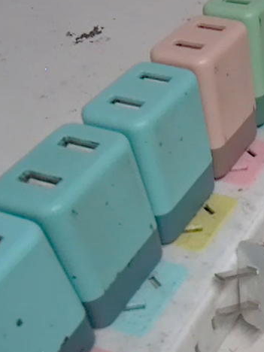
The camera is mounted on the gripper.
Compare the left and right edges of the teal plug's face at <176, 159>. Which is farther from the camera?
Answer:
right
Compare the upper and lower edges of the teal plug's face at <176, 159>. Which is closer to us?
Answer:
upper
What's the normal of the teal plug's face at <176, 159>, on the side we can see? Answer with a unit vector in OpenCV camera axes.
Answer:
[0.80, 0.14, -0.58]
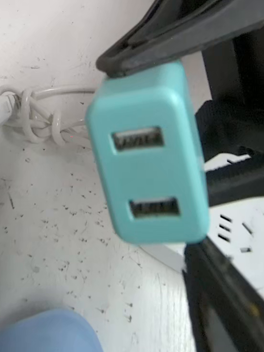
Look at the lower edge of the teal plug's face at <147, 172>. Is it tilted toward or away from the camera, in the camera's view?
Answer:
away
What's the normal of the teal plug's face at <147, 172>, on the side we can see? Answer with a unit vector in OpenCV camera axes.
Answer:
[-0.09, 0.54, -0.84]
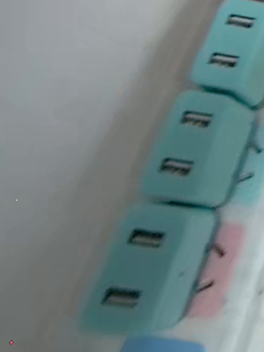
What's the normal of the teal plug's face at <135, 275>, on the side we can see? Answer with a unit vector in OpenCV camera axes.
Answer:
[-0.37, -0.11, -0.92]
